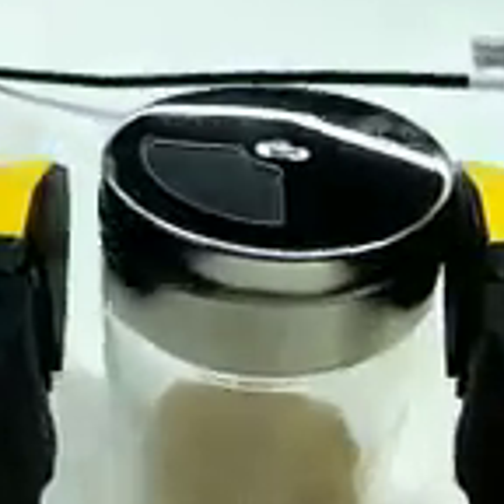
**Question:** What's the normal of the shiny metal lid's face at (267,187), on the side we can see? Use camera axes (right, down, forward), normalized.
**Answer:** (0.04, -0.77, -0.64)

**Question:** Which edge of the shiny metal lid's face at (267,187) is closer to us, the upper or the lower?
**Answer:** lower

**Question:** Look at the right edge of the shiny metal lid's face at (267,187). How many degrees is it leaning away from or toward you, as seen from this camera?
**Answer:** 5 degrees away

